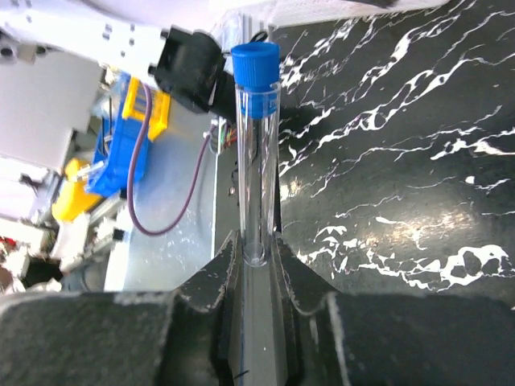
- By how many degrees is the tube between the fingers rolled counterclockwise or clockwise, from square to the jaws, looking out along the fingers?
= 0 degrees
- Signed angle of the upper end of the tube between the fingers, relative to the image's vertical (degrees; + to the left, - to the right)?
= 1
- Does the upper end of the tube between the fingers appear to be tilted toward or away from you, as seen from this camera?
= toward
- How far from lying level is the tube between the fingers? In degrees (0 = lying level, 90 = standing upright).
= 38 degrees
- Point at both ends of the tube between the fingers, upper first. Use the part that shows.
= <256, 43> and <258, 266>
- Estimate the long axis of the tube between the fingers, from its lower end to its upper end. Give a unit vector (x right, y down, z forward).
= (-0.01, -0.78, -0.63)
